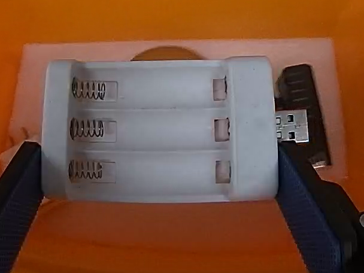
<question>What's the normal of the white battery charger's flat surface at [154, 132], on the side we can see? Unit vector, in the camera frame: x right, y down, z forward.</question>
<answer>x=0.04, y=-0.12, z=-0.99</answer>
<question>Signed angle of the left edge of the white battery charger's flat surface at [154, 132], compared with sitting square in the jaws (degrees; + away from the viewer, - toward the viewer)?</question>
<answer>1</answer>
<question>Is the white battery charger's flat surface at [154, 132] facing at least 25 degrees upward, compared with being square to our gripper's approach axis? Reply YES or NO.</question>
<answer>YES</answer>
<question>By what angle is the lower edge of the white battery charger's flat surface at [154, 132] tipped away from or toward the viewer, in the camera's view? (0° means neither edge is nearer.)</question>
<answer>8 degrees toward the viewer</answer>
